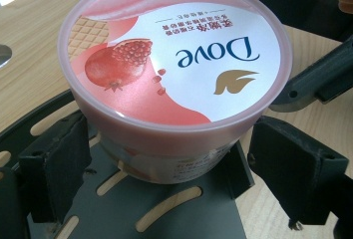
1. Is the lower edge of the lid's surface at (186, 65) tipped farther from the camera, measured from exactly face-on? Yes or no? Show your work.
Normal (right, down, forward): x=0.12, y=-0.47, z=-0.88
Result: no
